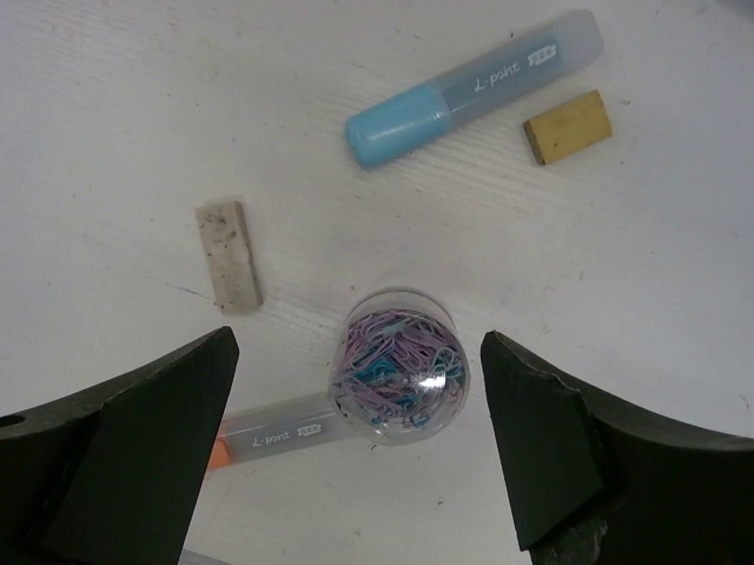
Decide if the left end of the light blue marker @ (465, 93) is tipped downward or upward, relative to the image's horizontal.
down
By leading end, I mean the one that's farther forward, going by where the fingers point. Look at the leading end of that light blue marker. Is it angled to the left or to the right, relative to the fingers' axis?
right
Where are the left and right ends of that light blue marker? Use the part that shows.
(352, 150) and (598, 27)
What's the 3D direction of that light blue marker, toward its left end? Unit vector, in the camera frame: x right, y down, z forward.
x=-0.90, y=0.43, z=0.07
